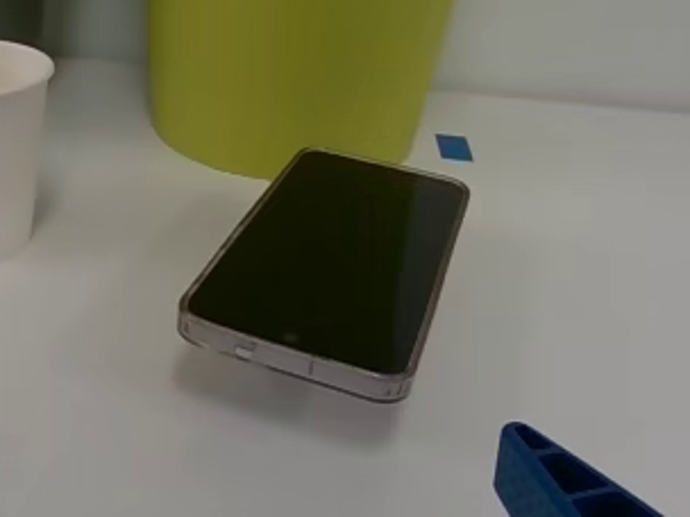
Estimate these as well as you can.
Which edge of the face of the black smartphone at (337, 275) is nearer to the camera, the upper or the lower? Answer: lower
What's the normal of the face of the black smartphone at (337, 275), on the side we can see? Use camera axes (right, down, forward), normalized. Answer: (0.17, -0.85, -0.50)
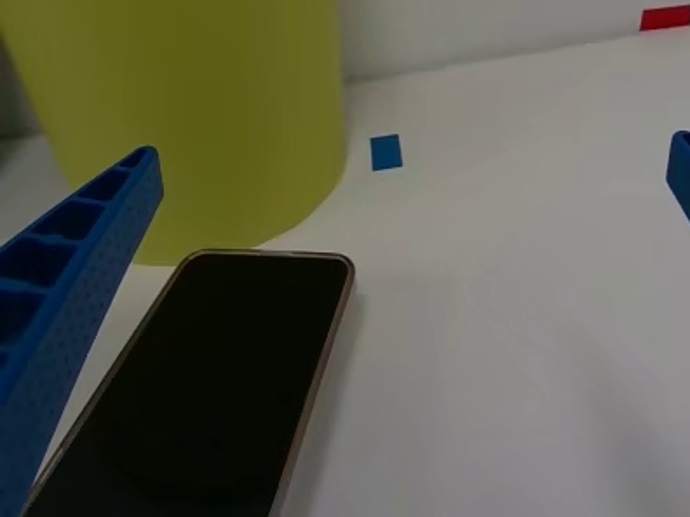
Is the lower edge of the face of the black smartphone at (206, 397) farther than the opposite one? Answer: no
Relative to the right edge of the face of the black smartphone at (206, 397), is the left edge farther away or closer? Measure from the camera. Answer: farther away
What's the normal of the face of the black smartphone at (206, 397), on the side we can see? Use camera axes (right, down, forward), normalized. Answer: (-0.14, -0.75, -0.65)
